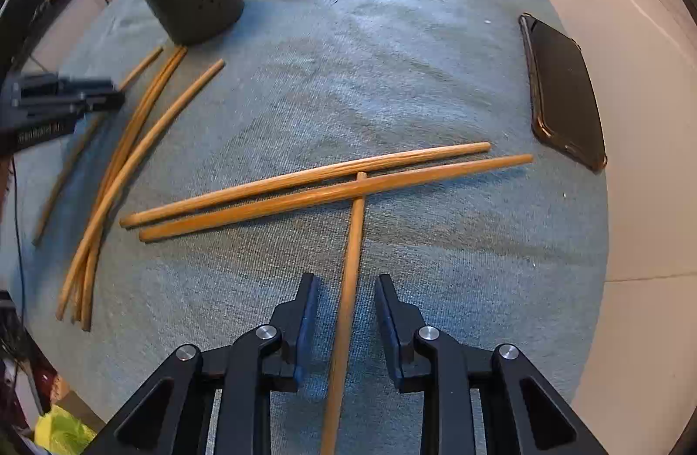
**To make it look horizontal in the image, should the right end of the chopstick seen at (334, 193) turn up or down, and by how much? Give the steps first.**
Ends: right (532, 157); left (139, 237)
Result: Turn it down by 12°

